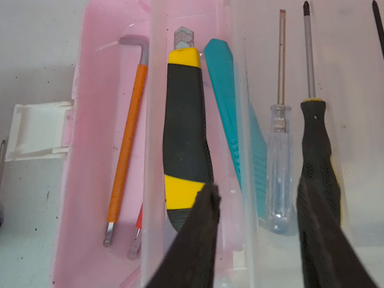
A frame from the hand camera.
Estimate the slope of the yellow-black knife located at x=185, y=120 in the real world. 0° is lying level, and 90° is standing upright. 2°
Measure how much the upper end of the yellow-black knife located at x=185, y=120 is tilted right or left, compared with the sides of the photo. Left by 1°
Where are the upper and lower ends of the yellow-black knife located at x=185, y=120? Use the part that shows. x=184, y=27 and x=187, y=230
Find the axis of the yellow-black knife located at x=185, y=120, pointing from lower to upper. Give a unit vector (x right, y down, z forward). (-0.06, -1.00, 0.07)
